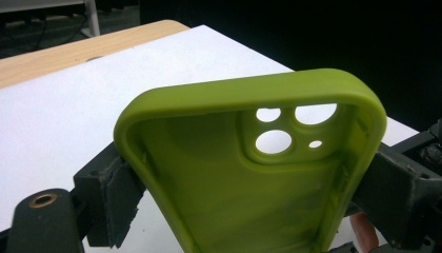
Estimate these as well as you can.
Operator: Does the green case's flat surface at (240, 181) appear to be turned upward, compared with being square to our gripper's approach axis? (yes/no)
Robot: no
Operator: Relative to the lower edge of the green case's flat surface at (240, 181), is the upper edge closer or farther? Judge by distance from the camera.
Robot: closer
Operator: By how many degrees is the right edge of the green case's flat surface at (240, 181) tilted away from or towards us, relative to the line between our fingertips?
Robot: 3 degrees away
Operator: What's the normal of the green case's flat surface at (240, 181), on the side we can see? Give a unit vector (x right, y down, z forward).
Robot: [0.03, 0.52, -0.85]
